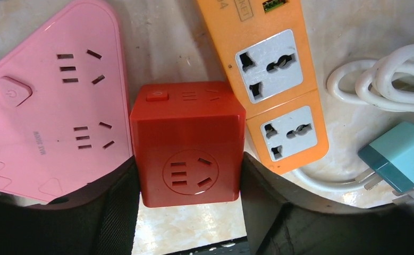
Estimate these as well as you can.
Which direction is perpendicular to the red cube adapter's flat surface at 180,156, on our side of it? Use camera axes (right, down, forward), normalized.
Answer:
(0.12, 0.43, -0.90)
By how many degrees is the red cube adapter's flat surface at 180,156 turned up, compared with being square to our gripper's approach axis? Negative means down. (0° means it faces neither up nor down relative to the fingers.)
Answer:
25
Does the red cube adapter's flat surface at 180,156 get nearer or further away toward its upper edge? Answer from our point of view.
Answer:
Nearer.
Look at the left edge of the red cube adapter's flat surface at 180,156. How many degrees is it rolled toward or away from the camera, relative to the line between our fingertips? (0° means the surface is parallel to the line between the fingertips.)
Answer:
Toward by 4 degrees.
